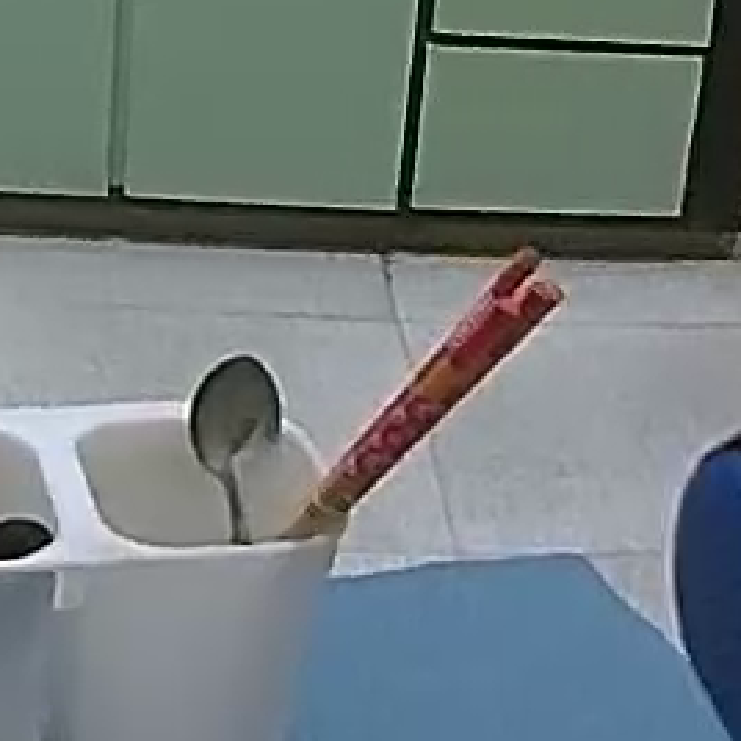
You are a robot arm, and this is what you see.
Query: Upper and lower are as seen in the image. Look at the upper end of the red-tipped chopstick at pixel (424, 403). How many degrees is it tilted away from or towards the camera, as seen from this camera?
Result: Towards by 26 deg.
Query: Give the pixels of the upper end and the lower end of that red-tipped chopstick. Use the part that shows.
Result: (546, 272) and (298, 531)
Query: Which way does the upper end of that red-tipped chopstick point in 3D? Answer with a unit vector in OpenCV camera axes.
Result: x=0.61, y=-0.66, z=-0.44
